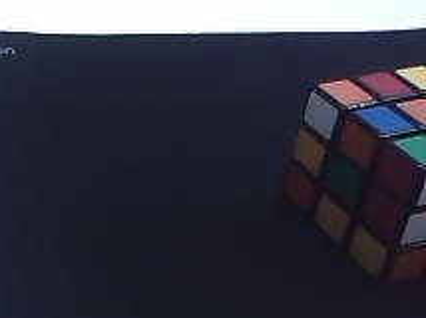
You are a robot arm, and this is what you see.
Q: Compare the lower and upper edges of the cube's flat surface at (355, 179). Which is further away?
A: the lower edge
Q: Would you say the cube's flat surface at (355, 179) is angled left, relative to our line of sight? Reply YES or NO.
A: YES
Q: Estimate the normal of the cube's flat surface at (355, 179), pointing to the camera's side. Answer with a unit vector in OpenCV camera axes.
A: (-0.79, 0.19, -0.58)
